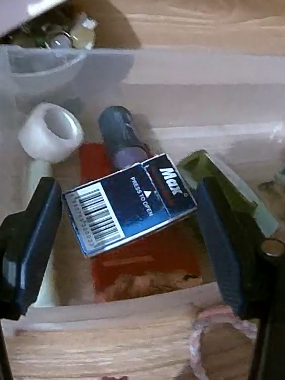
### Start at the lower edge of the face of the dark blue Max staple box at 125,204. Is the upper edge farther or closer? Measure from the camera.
farther

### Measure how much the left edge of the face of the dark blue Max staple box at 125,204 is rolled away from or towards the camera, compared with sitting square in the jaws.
1 degree towards the camera

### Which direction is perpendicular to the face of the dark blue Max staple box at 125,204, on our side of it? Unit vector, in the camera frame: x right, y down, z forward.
x=0.06, y=-0.32, z=-0.95

